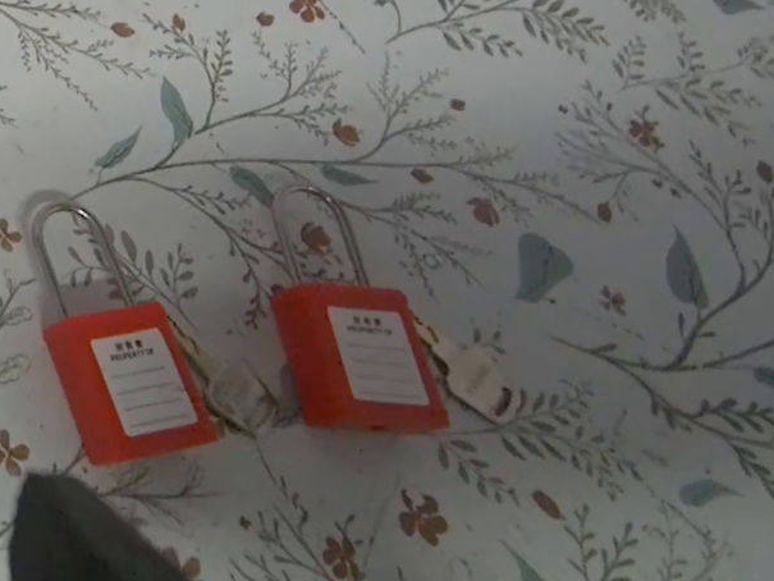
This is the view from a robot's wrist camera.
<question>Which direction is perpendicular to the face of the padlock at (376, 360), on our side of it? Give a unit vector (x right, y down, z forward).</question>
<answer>(0.62, -0.30, -0.72)</answer>
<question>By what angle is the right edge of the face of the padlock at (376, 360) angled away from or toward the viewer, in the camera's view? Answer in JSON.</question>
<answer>{"direction": "away", "degrees": 40}</answer>
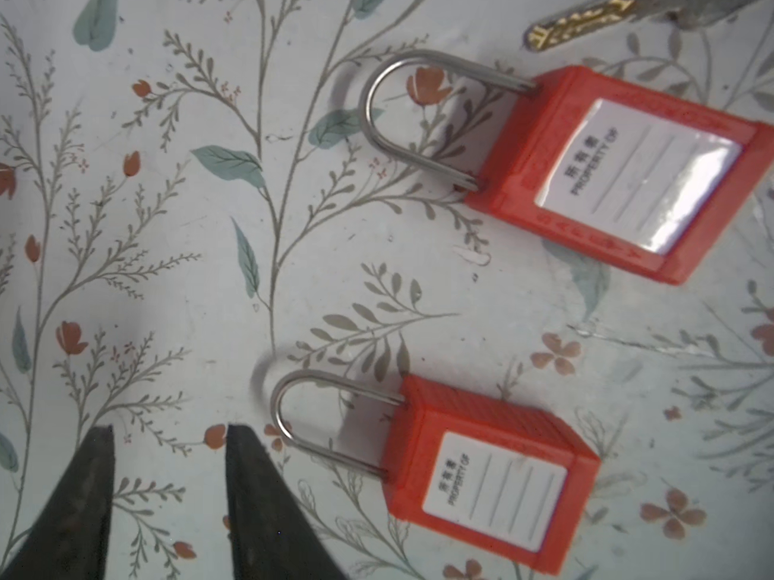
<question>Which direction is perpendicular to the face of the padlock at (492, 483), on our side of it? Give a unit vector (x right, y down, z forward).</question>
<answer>(0.17, 0.30, -0.94)</answer>
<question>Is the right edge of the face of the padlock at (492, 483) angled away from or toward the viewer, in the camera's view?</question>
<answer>away</answer>
